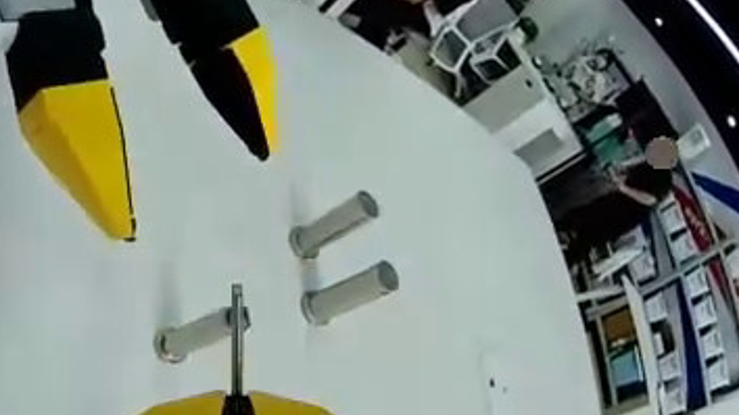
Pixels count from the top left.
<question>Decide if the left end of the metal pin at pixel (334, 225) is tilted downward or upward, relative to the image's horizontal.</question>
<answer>down</answer>
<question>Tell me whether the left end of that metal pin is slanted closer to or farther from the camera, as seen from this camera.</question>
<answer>farther</answer>
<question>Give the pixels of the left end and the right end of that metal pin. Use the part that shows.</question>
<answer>(292, 249) and (375, 200)</answer>
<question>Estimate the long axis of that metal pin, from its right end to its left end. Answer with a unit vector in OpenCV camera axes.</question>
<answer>[-0.75, 0.44, 0.49]</answer>
